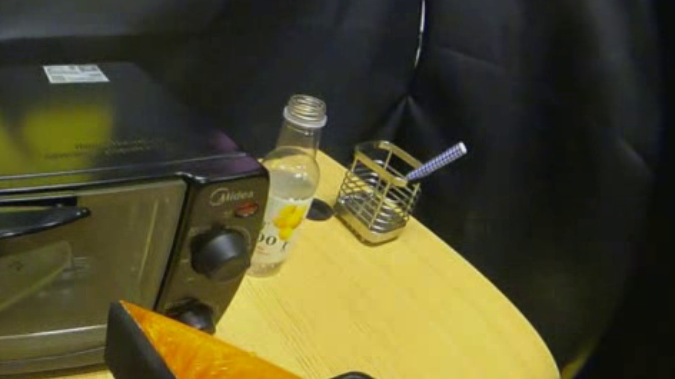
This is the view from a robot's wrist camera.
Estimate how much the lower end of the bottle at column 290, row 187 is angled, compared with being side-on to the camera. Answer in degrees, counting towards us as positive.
-18
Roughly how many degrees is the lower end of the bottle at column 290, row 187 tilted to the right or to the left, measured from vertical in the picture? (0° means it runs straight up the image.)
12 degrees to the left
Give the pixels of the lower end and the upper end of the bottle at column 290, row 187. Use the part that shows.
column 265, row 277 and column 305, row 95
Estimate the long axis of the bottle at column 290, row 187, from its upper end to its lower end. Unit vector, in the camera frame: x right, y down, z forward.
[-0.20, 0.94, 0.28]
